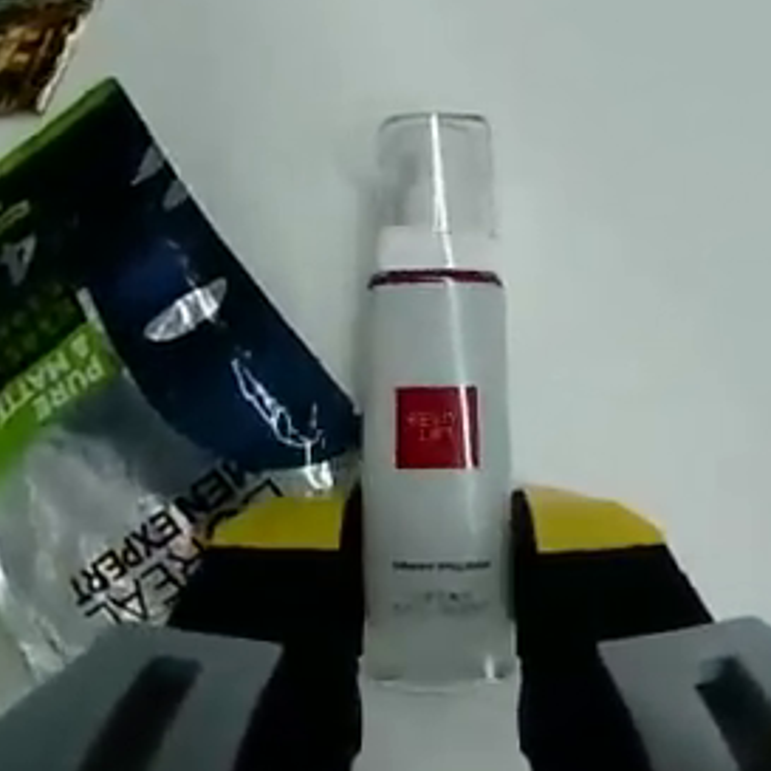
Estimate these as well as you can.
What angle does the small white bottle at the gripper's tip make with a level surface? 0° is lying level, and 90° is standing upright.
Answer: 5°.
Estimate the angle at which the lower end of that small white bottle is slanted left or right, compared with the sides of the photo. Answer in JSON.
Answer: {"direction": "right", "degrees": 1}
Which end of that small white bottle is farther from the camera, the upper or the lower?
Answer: Upper.
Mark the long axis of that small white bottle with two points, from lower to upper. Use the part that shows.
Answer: (441, 684) and (430, 114)
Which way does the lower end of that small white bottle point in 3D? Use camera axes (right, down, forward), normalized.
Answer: (-0.02, 0.96, -0.27)
